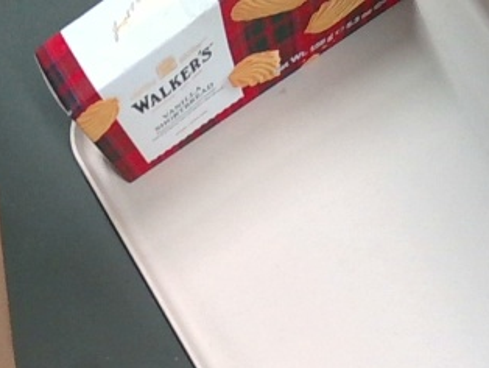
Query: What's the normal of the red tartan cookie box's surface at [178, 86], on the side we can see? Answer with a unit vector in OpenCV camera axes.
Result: (0.56, 0.74, -0.37)
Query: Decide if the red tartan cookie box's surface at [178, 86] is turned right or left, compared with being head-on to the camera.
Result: right
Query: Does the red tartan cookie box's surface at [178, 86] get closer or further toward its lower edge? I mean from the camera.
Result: further
